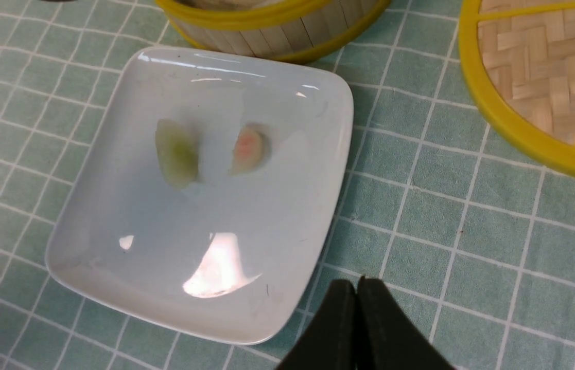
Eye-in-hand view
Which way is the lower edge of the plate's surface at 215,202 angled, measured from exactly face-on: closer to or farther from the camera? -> closer to the camera
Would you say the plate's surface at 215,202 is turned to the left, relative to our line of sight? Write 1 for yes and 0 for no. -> 1
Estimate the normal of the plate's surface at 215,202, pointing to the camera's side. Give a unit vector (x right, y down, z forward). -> [-0.32, -0.29, -0.90]
